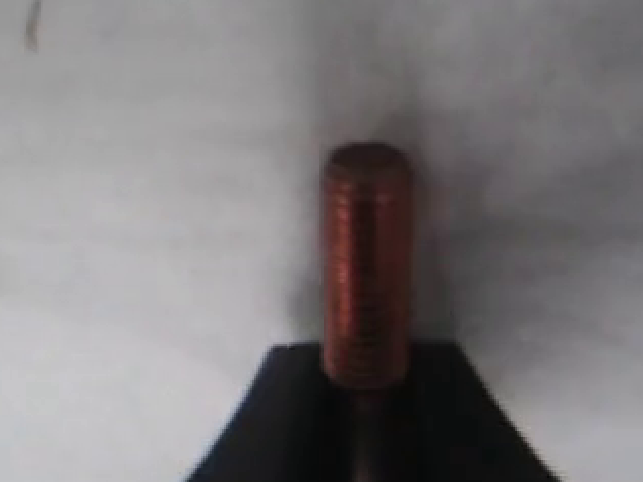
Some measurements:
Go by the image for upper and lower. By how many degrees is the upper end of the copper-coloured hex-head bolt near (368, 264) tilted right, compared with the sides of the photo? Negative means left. -1
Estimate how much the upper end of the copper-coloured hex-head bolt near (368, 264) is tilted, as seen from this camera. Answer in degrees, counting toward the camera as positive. 30
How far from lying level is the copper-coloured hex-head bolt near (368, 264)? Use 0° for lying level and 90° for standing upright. 16°
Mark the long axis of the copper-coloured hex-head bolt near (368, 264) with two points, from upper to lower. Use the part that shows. (366, 143) and (370, 389)
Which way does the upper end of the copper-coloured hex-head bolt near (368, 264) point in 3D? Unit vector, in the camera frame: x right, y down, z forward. (-0.03, -0.88, -0.47)
